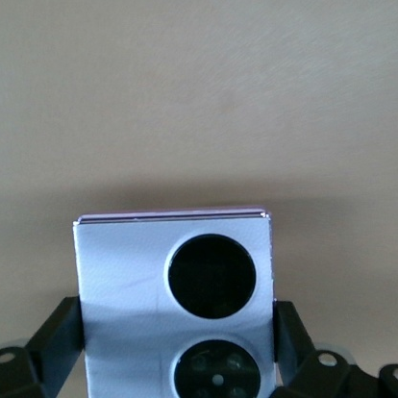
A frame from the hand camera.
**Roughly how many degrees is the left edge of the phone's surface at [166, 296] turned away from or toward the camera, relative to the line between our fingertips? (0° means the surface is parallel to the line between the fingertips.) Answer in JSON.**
{"direction": "away", "degrees": 2}

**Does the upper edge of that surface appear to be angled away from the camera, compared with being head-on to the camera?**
No.

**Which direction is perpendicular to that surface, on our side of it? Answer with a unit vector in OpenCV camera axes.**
(-0.05, 0.16, -0.99)

